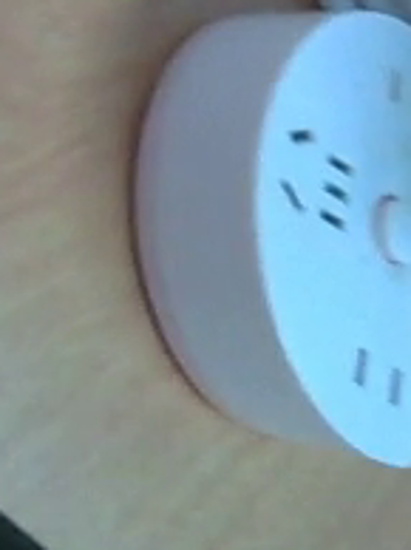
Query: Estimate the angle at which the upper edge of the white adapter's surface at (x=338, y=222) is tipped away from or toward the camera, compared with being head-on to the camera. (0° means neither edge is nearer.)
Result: 2 degrees toward the camera
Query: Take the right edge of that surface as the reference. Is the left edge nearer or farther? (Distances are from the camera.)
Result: nearer
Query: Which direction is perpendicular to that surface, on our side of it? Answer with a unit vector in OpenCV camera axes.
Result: [0.82, 0.06, -0.56]
